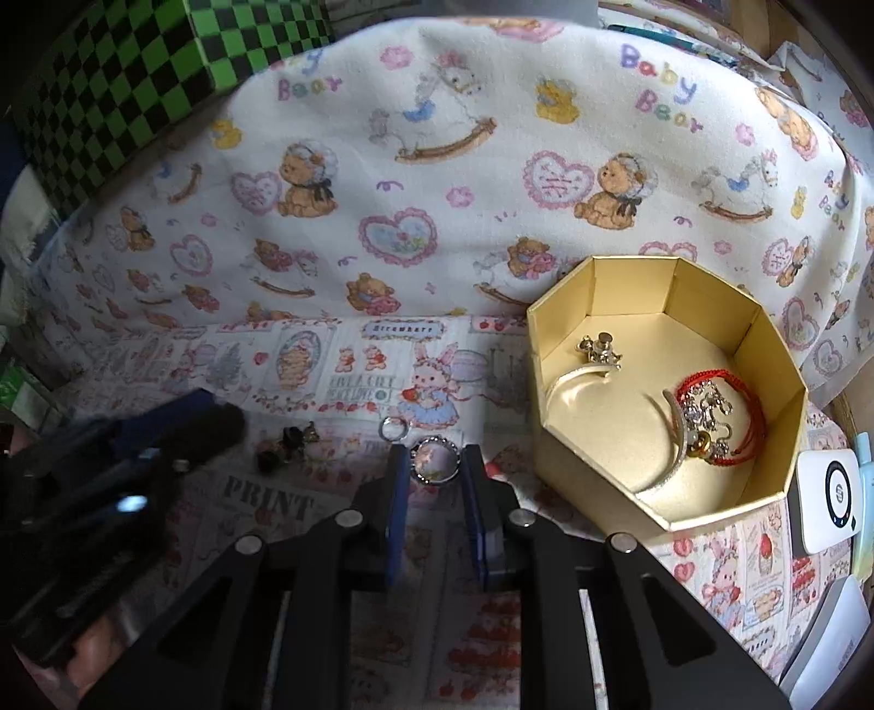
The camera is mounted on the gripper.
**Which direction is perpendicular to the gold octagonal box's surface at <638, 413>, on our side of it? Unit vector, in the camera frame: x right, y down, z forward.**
[-0.21, -0.64, -0.74]

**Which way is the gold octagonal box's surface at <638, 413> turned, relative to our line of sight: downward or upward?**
Up.

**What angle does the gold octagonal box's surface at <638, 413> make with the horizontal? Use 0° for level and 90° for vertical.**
5°.

